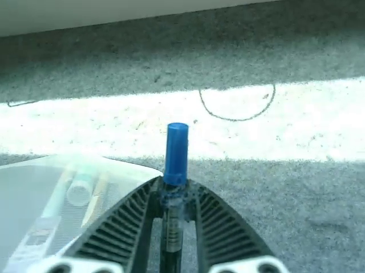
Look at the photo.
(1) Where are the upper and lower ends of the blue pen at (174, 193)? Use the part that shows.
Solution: (177, 122) and (170, 272)
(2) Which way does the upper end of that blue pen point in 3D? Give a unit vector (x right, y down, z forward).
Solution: [0.05, -1.00, -0.03]
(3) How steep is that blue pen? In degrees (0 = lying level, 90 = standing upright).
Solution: 29 degrees
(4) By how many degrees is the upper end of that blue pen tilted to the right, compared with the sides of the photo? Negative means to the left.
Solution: 3
